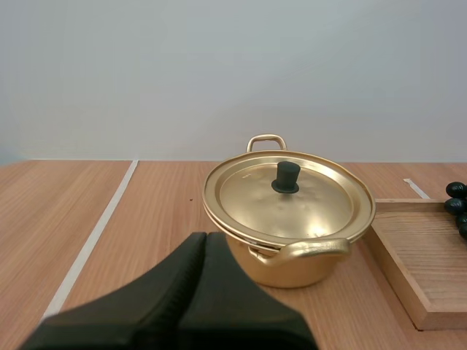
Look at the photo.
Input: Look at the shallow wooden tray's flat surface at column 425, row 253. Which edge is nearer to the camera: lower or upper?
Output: the lower edge
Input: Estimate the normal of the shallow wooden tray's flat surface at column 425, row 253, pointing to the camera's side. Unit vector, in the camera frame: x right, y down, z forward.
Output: [0.02, -0.86, -0.50]
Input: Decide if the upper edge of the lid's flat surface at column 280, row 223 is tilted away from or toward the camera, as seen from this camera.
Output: away from the camera
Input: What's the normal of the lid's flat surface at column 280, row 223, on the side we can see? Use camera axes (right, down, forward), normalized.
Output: [0.05, -0.85, -0.52]
